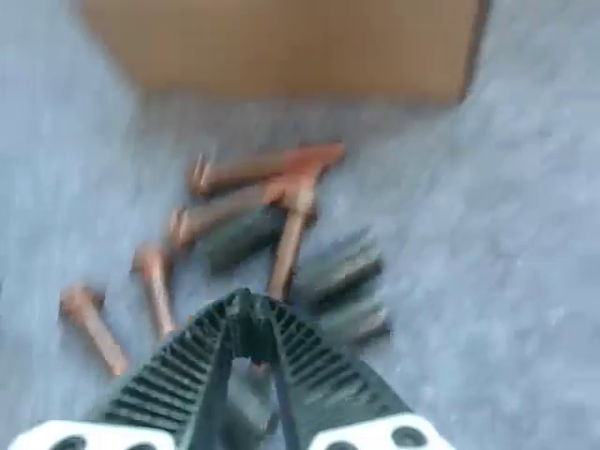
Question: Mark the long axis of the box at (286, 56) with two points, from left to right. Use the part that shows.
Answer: (87, 55) and (479, 55)

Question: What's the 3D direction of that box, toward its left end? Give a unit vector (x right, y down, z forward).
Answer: x=-0.95, y=-0.11, z=0.28

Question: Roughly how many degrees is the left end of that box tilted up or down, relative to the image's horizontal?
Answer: 0°

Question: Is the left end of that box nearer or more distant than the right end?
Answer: more distant

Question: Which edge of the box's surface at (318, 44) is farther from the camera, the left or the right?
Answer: left

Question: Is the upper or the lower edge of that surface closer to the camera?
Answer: upper

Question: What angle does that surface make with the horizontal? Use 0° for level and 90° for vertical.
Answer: 87°

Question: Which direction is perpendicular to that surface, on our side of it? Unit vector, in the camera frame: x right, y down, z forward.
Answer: x=-0.20, y=0.91, z=-0.36

